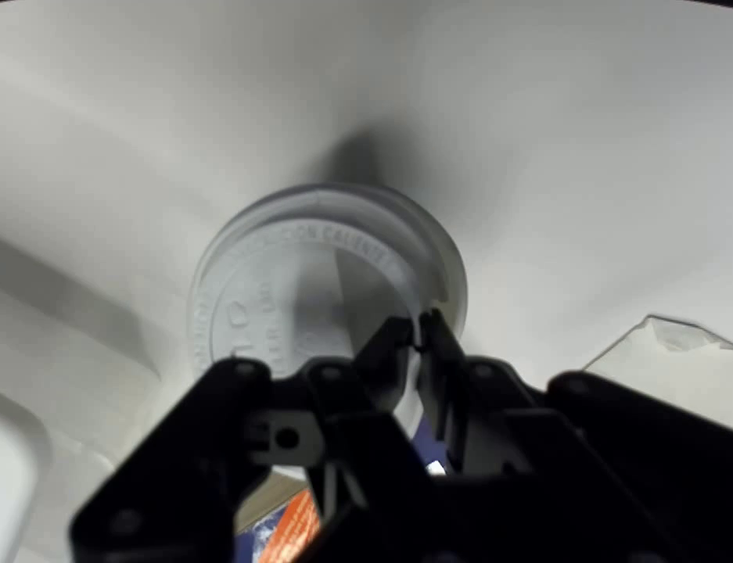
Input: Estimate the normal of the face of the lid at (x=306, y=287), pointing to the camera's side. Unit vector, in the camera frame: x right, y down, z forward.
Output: x=-0.11, y=0.20, z=-0.97
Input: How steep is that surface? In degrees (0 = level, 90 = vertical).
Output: 8 degrees
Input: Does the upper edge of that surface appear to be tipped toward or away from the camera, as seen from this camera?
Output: toward the camera
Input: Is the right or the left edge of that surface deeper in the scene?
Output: the left edge
